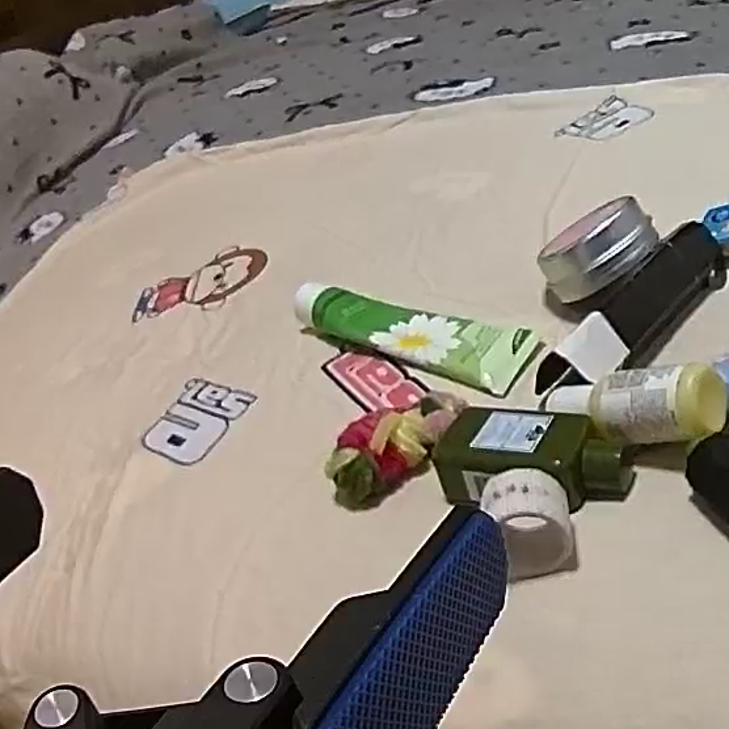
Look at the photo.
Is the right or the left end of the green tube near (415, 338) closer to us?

right

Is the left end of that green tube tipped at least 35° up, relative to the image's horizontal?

no

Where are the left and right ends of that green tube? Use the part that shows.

(295, 303) and (537, 371)

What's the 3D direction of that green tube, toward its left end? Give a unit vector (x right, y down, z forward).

x=-0.74, y=-0.22, z=0.64

